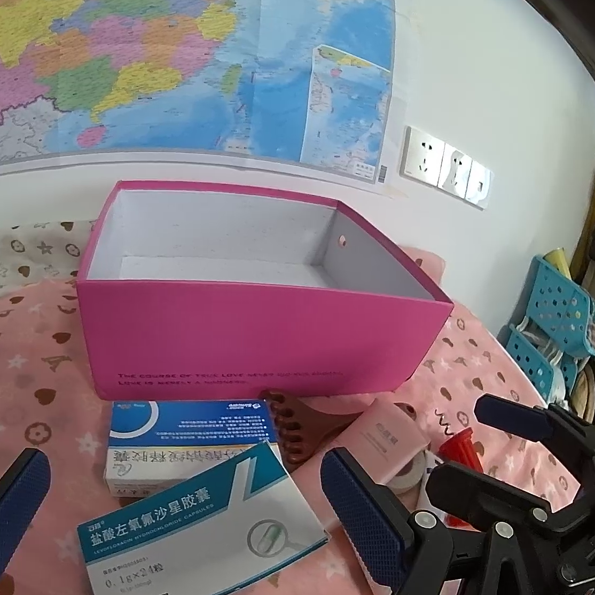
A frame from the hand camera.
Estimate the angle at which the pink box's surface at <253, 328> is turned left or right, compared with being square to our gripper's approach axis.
4 degrees right
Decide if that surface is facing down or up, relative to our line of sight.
down
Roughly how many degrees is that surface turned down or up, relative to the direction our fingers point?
29 degrees down
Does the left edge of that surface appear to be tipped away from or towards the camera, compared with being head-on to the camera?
towards
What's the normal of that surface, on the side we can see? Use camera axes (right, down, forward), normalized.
[0.32, 0.57, -0.76]
